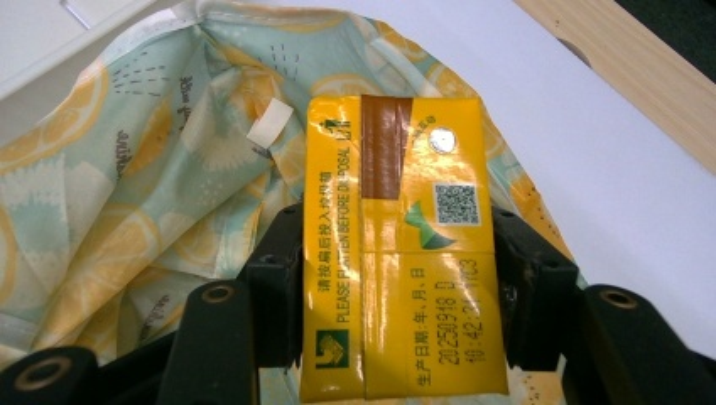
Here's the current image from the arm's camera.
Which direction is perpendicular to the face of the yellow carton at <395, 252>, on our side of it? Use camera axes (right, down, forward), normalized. [0.03, -0.26, -0.96]
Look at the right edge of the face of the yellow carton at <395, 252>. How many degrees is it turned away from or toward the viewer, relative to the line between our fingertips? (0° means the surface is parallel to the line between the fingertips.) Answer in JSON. {"direction": "away", "degrees": 1}
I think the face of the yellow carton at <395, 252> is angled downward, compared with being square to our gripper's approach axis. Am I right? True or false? false
